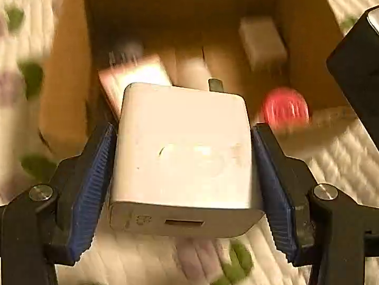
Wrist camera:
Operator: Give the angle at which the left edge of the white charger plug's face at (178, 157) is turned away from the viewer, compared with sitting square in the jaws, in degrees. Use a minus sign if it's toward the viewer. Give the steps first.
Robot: Normal (right, down, forward): [0.19, -0.51, -0.84]
Line between the fingertips: [1.00, 0.00, 0.04]
Result: -9
